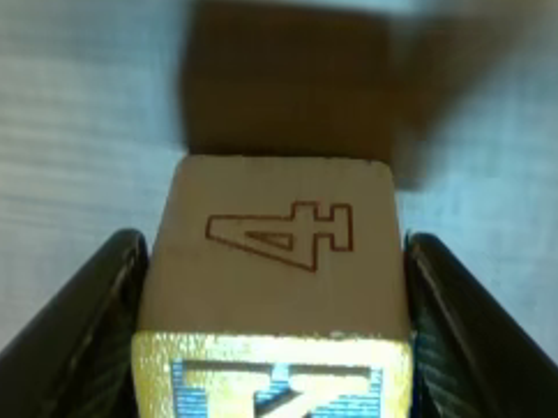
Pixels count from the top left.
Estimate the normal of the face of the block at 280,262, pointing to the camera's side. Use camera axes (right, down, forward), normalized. (-0.01, -0.76, -0.65)
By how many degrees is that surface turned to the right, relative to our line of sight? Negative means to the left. -1
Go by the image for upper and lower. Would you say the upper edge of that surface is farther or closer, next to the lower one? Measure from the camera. farther
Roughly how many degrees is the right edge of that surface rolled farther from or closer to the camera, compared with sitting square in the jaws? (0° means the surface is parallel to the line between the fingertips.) closer to the camera by 1°
